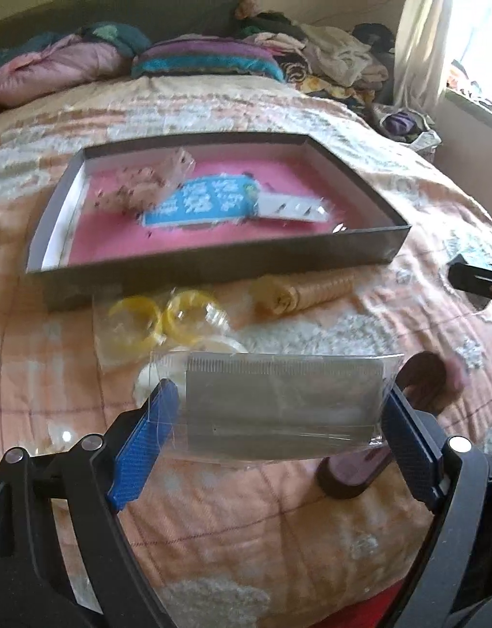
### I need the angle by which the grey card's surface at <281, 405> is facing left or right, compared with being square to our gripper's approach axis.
7° right

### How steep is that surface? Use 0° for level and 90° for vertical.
31°

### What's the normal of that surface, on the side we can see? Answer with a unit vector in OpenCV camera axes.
[0.03, -0.07, -1.00]

